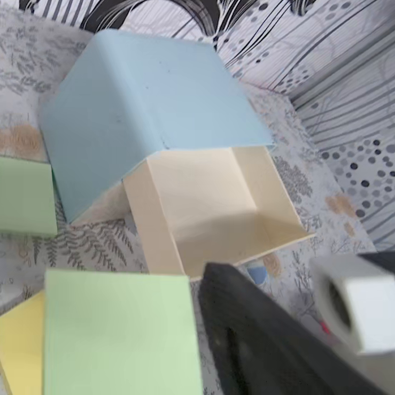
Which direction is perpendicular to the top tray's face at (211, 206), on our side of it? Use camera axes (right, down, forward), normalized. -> (0.73, -0.32, -0.61)
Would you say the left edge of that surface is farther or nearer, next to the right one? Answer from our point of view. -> Nearer.
